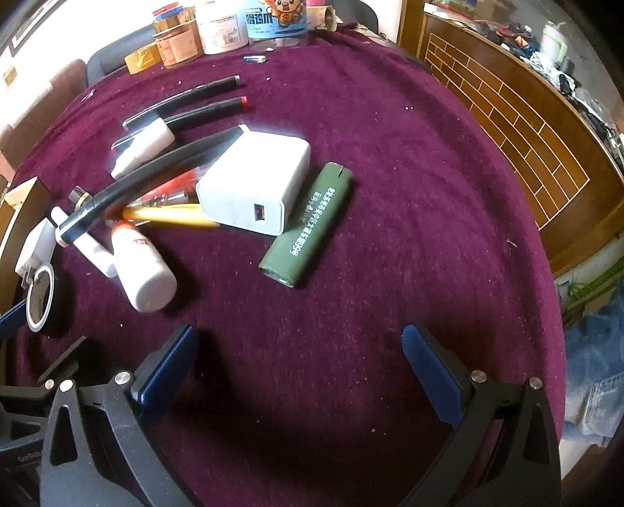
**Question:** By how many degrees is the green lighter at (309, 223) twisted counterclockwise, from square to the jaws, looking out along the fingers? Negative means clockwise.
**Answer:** -33

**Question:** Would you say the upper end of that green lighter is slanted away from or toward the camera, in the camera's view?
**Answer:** away

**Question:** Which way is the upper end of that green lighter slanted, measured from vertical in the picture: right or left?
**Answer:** right

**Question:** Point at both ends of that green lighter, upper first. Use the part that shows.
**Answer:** (343, 166) and (276, 281)

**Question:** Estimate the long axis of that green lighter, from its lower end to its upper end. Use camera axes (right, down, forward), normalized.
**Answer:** (0.44, -0.81, 0.39)

